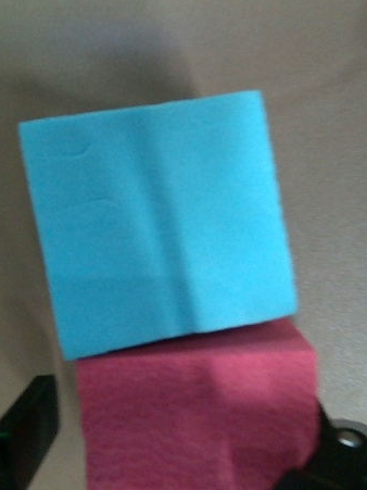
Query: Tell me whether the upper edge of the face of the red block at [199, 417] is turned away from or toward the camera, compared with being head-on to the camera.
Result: Toward
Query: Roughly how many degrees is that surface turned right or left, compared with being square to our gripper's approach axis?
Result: 1 degree right
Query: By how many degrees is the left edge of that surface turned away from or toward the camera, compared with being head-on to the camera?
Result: 2 degrees toward
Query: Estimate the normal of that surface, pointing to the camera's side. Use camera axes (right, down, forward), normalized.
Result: x=0.00, y=0.09, z=-1.00
